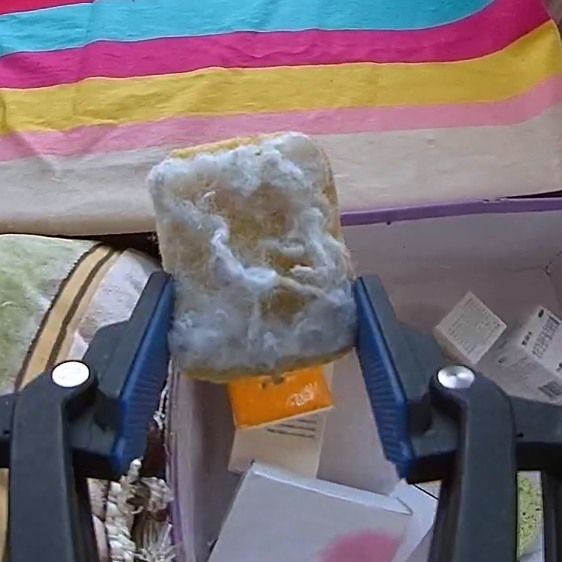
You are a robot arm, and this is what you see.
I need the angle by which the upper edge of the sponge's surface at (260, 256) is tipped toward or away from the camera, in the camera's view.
away from the camera by 15 degrees
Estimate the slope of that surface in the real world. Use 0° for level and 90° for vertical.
11 degrees
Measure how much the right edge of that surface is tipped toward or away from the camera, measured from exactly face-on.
away from the camera by 2 degrees
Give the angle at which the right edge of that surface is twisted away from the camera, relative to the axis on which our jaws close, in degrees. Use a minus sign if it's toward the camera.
3
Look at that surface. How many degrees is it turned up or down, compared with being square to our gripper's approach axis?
up by 42 degrees
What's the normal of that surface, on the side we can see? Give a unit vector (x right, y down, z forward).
x=0.08, y=-0.21, z=-0.97
